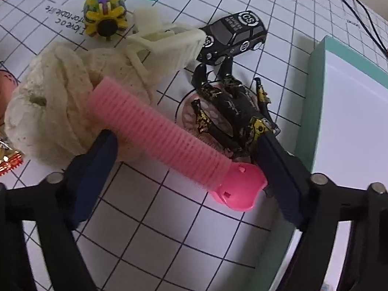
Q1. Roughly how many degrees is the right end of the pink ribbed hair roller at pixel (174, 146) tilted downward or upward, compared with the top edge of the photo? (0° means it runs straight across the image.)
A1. down by 33°

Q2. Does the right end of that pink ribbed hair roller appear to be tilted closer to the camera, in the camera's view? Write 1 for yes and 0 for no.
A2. 0

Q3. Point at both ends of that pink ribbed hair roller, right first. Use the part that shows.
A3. (259, 196) and (94, 88)

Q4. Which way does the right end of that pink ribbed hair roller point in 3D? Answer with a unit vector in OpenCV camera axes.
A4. (0.81, 0.54, 0.24)

